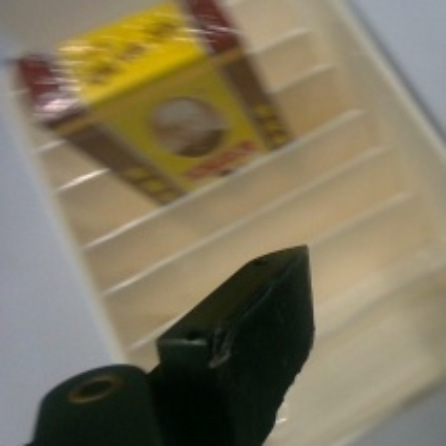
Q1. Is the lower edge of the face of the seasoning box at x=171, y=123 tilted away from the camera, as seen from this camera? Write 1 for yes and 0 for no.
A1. 1

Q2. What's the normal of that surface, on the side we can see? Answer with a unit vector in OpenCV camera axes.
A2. x=0.38, y=0.80, z=-0.46

